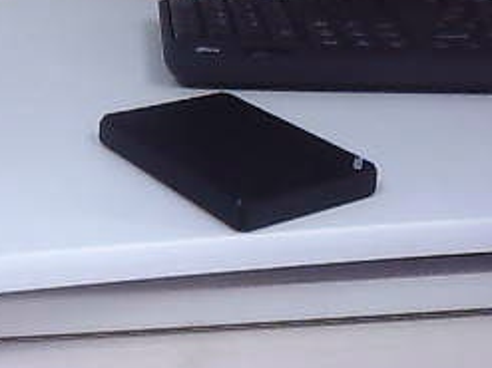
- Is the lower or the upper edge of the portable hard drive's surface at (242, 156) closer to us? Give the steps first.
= Normal (right, down, forward): x=0.07, y=-0.91, z=-0.40
Result: The lower edge
